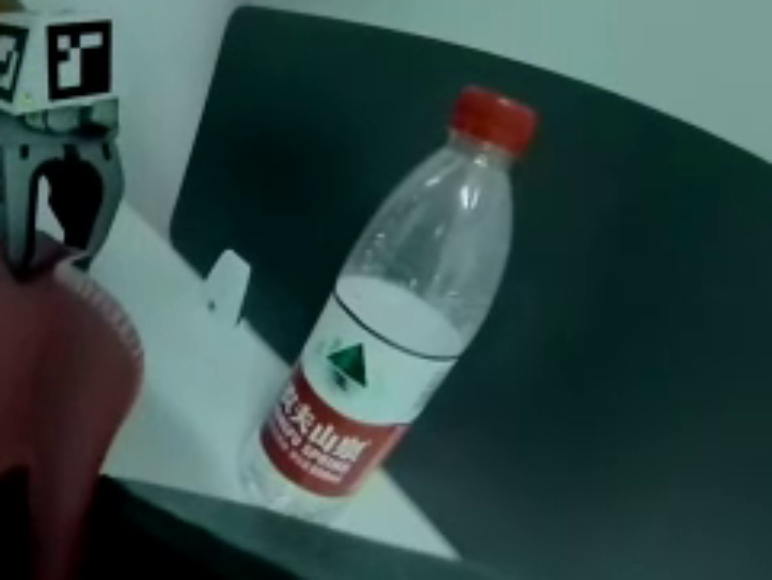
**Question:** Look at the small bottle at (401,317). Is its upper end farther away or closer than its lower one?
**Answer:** closer

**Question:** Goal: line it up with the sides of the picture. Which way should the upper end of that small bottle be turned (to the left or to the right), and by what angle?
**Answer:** turn it left by 29 degrees

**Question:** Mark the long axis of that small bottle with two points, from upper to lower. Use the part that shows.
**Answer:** (503,95) and (270,511)

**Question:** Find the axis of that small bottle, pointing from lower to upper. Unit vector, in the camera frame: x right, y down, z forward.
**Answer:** (0.46, -0.87, -0.20)

